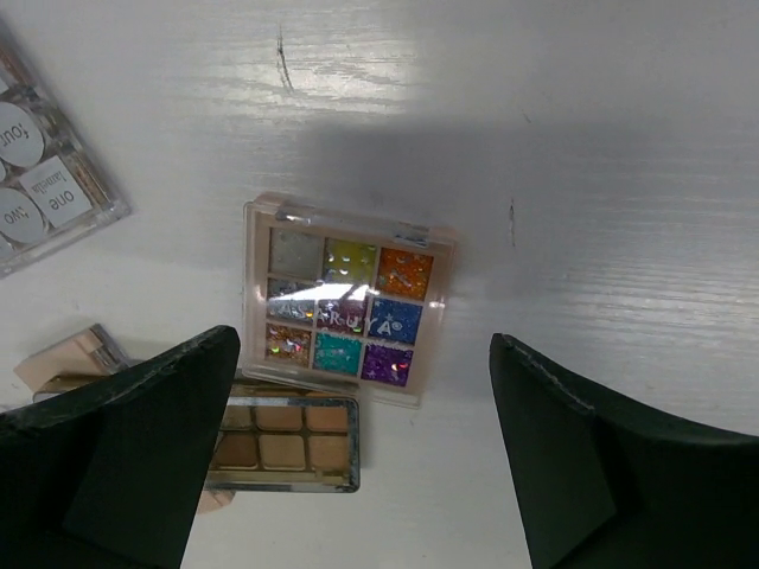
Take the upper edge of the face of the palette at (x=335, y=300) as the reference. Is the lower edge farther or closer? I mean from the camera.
Farther
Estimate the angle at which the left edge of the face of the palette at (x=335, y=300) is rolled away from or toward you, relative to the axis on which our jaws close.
Away from me by 8°
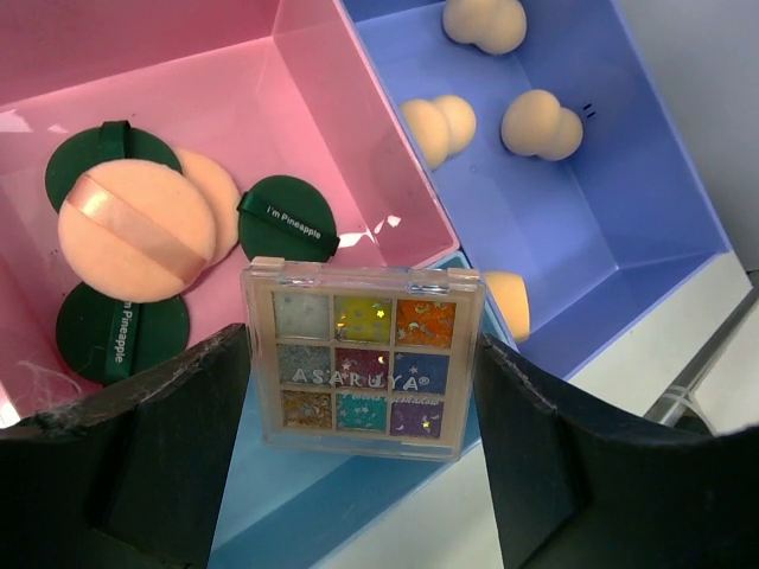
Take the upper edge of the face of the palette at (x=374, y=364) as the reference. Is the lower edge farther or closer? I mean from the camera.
Farther
